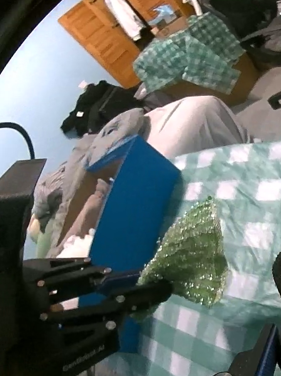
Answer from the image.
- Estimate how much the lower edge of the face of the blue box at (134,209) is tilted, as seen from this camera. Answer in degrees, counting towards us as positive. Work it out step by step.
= Normal (right, down, forward): x=0.57, y=-0.14, z=-0.81
Result: 6
